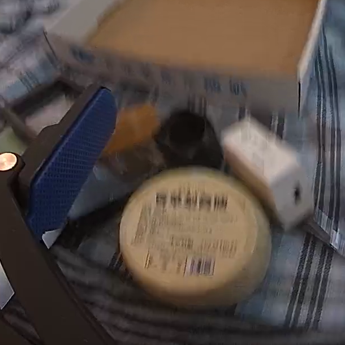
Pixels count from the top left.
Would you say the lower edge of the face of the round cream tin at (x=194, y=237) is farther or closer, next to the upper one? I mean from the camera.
Closer
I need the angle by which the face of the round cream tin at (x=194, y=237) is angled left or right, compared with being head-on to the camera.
13° left
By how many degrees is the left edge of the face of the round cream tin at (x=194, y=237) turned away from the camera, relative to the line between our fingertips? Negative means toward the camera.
5
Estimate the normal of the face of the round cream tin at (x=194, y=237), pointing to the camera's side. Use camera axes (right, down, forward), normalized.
(-0.25, -0.49, -0.83)
